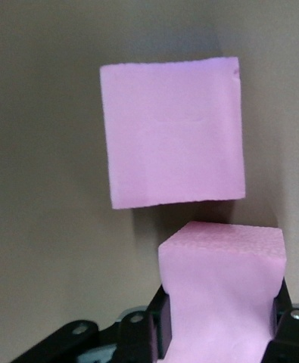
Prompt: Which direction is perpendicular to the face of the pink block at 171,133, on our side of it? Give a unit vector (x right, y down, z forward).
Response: x=-0.25, y=0.06, z=-0.97

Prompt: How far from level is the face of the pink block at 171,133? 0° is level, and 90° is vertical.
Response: 6°

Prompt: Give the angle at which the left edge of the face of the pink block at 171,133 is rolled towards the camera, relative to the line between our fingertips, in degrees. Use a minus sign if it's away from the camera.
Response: 3

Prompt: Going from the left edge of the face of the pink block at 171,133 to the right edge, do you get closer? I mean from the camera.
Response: yes

